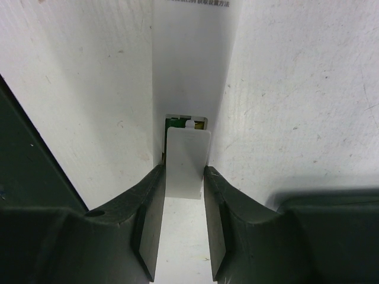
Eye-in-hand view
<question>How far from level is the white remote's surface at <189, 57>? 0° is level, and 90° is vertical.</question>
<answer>0 deg</answer>
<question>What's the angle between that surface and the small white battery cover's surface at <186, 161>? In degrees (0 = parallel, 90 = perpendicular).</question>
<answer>4 deg</answer>
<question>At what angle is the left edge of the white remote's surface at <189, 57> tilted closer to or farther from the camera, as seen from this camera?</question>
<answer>0 deg</answer>
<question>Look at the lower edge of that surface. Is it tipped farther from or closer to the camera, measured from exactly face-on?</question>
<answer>farther</answer>
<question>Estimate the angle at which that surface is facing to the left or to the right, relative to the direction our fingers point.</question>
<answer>0 deg</answer>
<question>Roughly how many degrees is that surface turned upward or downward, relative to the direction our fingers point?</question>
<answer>up by 9 deg</answer>
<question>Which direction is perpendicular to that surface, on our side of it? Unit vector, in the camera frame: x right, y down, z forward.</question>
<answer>[0.00, 0.66, -0.75]</answer>
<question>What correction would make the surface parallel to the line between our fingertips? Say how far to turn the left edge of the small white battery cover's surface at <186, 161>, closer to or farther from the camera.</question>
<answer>0 deg</answer>
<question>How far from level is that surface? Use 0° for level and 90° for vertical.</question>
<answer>4 deg</answer>
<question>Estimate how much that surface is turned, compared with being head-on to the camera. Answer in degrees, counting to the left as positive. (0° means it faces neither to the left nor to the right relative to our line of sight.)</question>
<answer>0</answer>
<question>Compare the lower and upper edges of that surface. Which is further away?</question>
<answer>lower</answer>
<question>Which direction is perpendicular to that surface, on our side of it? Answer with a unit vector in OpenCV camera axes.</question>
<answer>[0.01, 0.60, -0.80]</answer>
